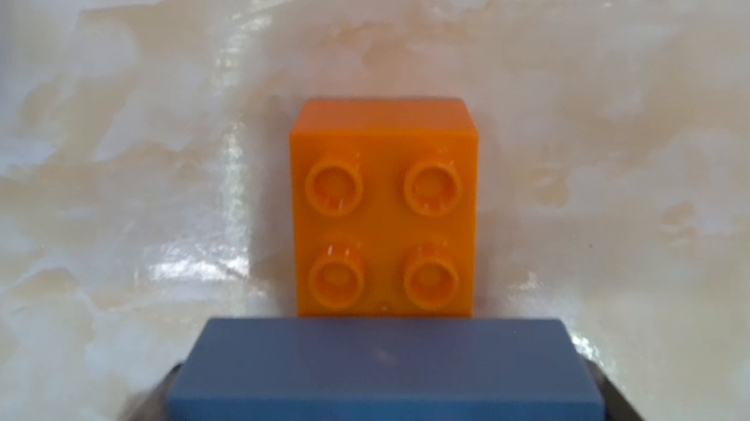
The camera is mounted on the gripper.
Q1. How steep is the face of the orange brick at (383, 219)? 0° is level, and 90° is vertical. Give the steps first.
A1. Normal (right, down, forward): x=0.01, y=0.36, z=-0.93
Up: x=0.00, y=0.41, z=-0.91
Result: 3°

